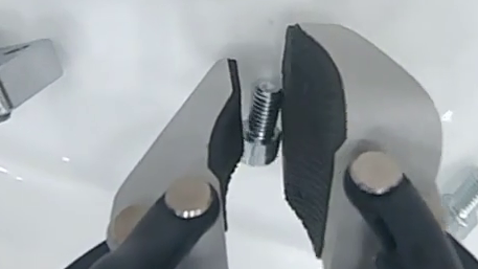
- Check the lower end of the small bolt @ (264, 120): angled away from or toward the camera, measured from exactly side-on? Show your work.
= Ends: lower (261, 166); upper (267, 75)
Axis, upper to lower (right, down, forward): [-0.04, 0.91, 0.41]
Result: away
